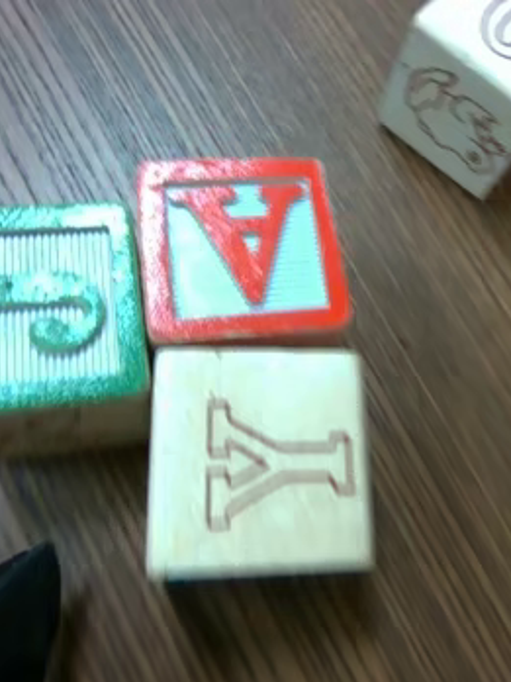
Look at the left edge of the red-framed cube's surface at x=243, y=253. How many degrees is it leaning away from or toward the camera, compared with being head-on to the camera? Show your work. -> Normal (right, down, forward): x=0.08, y=-0.34, z=-0.94
Result: toward the camera by 5 deg
